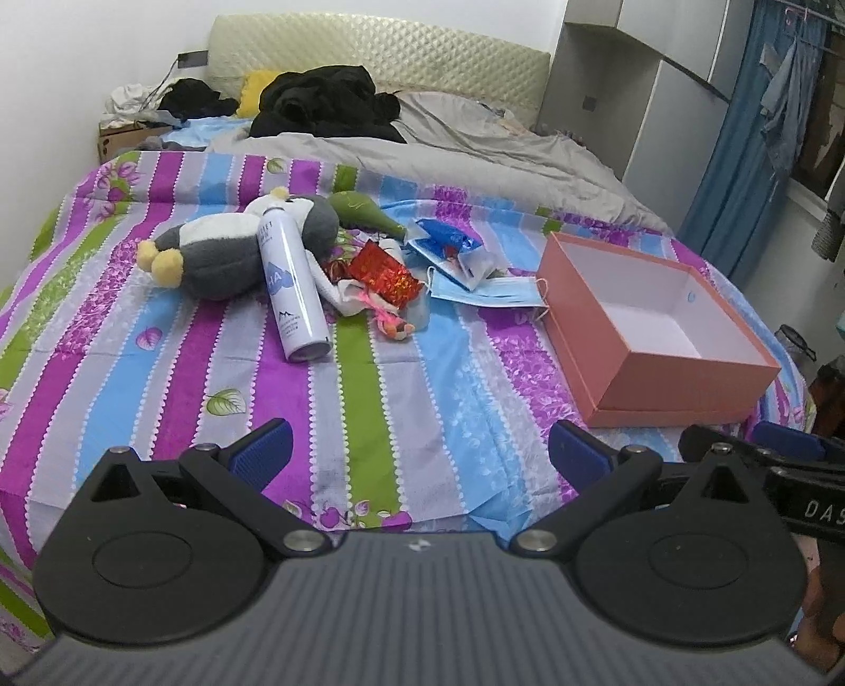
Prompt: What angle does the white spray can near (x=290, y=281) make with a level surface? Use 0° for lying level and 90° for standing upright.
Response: 23 degrees

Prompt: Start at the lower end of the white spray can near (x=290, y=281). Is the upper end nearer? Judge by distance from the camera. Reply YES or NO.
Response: NO

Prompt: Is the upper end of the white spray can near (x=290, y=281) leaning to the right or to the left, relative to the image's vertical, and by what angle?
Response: left by 13 degrees

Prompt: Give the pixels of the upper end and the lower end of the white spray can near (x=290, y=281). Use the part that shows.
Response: (x=273, y=201) and (x=311, y=361)

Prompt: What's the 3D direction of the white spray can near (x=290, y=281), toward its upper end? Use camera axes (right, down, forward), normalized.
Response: (-0.35, -0.89, 0.30)

